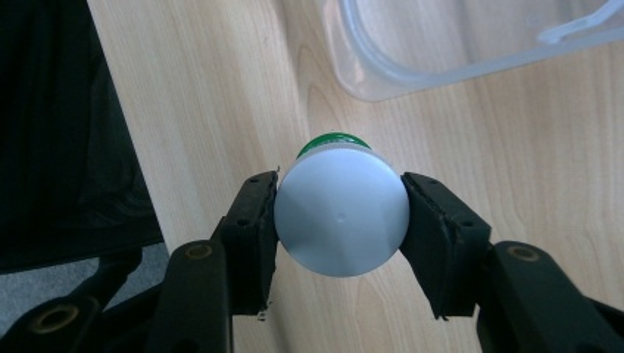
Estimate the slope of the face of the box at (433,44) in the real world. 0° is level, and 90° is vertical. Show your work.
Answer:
Normal (right, down, forward): x=0.05, y=0.10, z=-0.99
Up: x=0.04, y=0.11, z=-0.99
Result: 0°.
